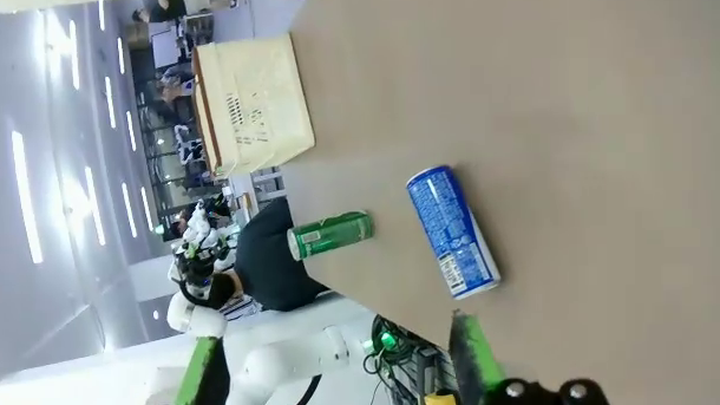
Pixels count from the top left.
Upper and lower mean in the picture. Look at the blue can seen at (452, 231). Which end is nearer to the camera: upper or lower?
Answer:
lower
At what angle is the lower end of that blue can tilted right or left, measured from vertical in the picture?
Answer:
right by 22°
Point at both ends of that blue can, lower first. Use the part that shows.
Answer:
(476, 293) and (426, 169)
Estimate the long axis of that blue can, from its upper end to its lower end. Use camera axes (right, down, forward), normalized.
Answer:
[0.33, 0.90, -0.30]
